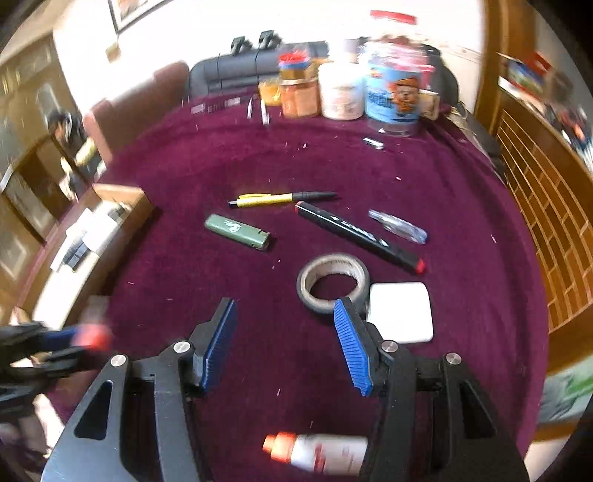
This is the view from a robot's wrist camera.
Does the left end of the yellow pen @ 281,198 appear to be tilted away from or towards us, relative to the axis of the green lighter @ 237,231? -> Towards us.
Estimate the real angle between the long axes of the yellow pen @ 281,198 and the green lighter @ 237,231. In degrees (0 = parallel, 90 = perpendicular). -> 26°.
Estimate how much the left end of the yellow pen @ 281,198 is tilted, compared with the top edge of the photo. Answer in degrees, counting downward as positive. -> 4
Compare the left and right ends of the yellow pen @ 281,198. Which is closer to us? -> The right end.
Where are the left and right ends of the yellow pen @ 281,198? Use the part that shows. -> 227,203 and 336,195
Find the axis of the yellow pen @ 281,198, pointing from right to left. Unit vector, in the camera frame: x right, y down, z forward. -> (-0.99, 0.04, 0.10)
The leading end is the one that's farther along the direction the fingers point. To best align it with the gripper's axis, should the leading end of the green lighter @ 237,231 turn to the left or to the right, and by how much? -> Turn it to the right by 63°.
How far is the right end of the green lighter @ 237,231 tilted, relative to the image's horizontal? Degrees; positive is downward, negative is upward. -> 21
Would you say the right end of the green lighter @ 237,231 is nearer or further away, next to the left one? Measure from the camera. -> Nearer.
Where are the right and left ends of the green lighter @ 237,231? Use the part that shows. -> 269,243 and 205,218
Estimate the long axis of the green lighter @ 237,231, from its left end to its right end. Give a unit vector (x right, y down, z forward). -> (0.89, 0.32, -0.34)
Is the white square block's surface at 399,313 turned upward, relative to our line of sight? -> Yes.
